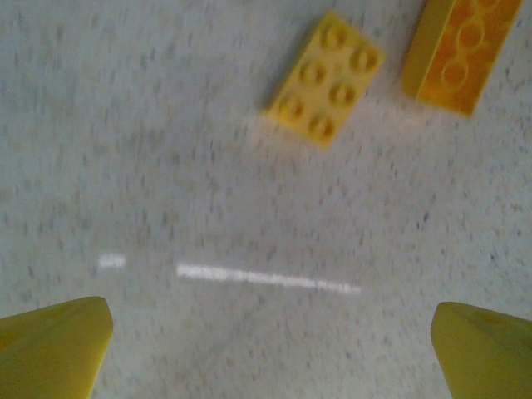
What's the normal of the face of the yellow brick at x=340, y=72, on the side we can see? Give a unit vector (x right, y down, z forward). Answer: (0.18, 0.32, -0.93)
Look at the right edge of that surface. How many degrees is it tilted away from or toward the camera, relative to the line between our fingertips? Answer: 12° away from the camera
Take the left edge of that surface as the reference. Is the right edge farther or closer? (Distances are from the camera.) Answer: farther
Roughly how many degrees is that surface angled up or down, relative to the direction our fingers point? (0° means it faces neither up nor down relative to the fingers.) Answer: 8° up
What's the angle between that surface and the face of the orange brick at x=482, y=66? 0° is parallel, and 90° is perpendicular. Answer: 2°
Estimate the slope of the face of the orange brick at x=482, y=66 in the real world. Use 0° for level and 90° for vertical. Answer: 2°
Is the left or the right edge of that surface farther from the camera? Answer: the right edge
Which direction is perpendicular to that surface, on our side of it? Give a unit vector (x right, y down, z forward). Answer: (0.15, 0.31, -0.94)
